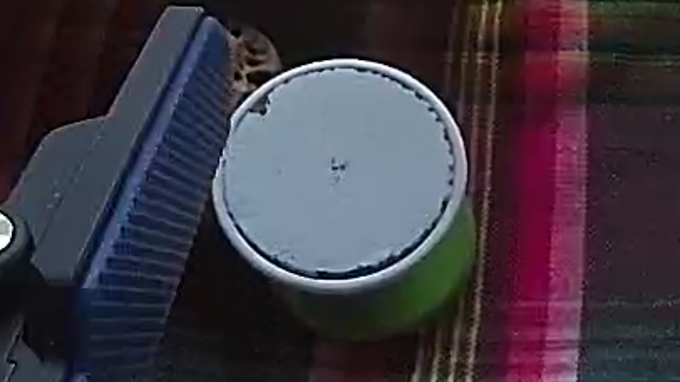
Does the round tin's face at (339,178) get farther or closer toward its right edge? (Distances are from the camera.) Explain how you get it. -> Normal (right, down, forward): [-0.14, -0.35, -0.93]
Result: closer
